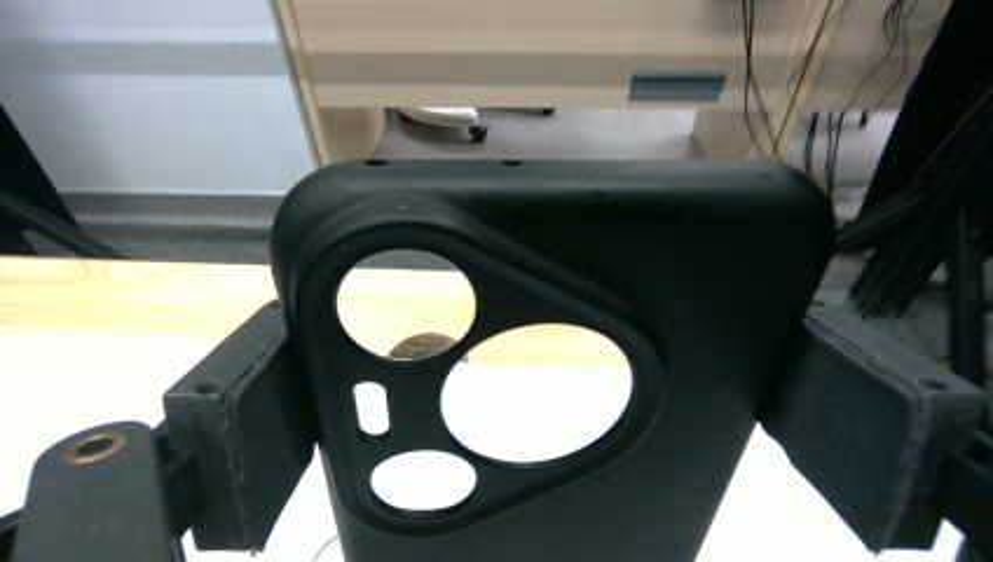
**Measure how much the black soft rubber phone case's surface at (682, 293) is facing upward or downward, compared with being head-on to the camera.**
27° downward

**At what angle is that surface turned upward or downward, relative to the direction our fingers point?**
6° downward

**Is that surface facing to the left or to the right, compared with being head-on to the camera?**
to the right

